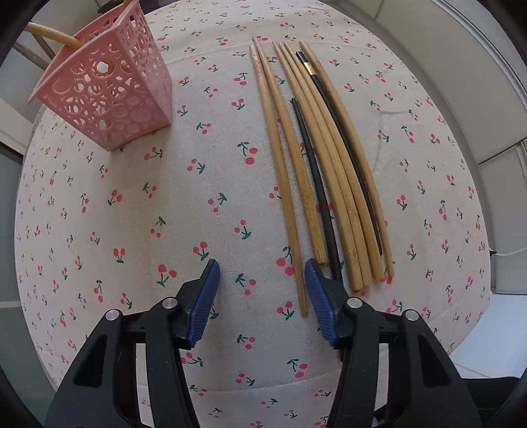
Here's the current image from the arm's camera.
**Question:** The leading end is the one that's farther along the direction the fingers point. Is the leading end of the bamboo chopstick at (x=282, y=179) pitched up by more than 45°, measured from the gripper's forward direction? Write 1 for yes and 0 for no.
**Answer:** 1

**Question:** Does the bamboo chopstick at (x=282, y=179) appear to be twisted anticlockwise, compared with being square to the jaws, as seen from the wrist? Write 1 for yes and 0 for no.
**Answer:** 1

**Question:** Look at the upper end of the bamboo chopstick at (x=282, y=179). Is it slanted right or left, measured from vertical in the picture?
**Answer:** Left.

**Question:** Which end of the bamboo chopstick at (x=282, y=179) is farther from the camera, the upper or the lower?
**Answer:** The upper end.

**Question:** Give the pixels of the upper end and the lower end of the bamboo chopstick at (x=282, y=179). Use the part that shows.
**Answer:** (x=252, y=45) and (x=304, y=316)

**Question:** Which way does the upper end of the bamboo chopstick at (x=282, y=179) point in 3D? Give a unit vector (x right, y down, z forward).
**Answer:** (-0.15, -0.97, 0.16)

